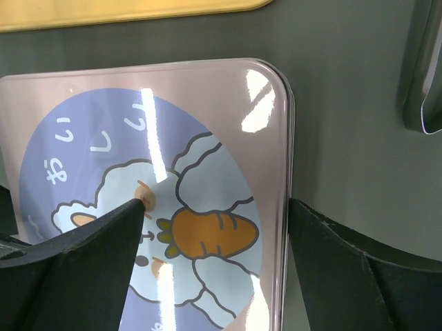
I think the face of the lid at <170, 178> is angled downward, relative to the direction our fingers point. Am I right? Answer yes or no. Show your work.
Normal (right, down, forward): x=-0.27, y=0.20, z=-0.94
Fingers: x=0.00, y=-0.76, z=0.65
Result: no
